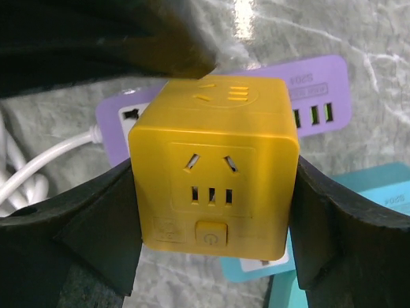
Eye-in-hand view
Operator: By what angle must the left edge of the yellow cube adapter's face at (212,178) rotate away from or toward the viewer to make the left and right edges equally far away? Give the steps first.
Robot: Normal (right, down, forward): [-0.16, 0.50, -0.85]
Result: Turn it 10 degrees toward the viewer.
